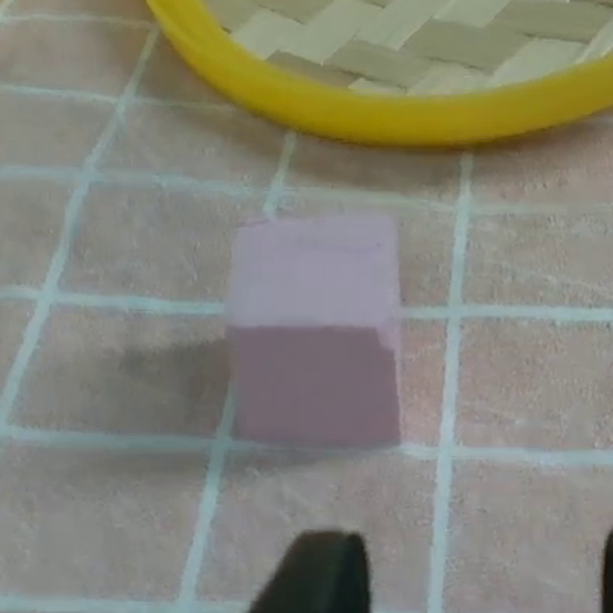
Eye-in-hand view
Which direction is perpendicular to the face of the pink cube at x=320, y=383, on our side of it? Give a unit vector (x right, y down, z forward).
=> [-0.10, 0.68, -0.72]
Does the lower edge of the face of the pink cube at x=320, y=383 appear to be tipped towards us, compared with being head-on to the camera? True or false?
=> False
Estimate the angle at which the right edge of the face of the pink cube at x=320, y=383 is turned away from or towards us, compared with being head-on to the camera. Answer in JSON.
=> {"direction": "towards", "degrees": 7}
